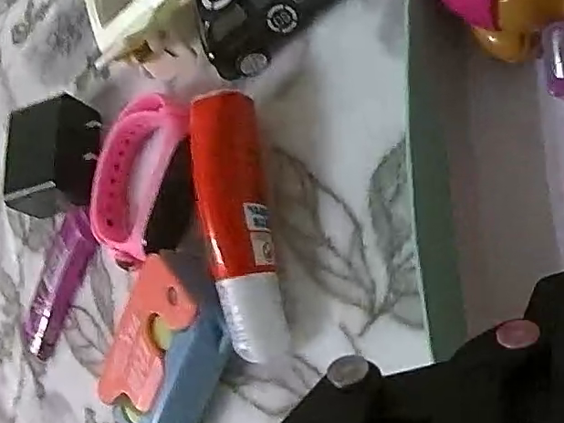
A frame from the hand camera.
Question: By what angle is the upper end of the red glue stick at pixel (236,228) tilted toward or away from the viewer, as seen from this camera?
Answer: Away by 4 degrees.

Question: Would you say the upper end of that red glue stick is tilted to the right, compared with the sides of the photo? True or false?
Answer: False.

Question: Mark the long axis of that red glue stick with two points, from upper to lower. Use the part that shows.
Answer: (224,90) and (266,362)

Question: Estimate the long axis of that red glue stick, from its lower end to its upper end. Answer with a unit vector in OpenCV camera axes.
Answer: (-0.13, -0.99, 0.09)

